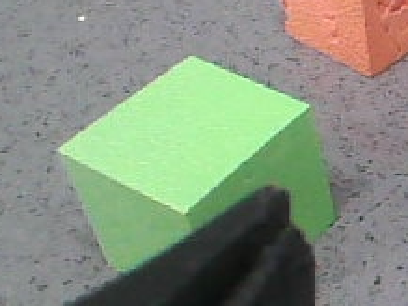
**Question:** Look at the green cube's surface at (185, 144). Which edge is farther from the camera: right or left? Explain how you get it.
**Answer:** Normal (right, down, forward): [-0.24, -0.72, -0.66]
Result: Left.

